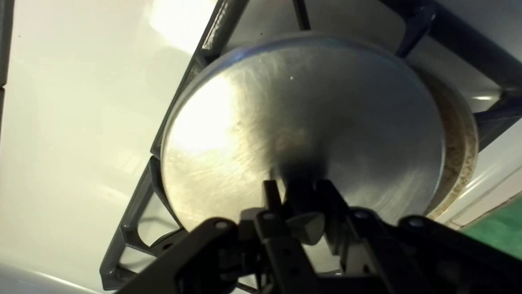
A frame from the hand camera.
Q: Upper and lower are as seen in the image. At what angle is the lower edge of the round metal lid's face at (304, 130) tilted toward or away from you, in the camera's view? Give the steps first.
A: Normal (right, down, forward): x=0.03, y=0.49, z=-0.87
Result: Away by 27°
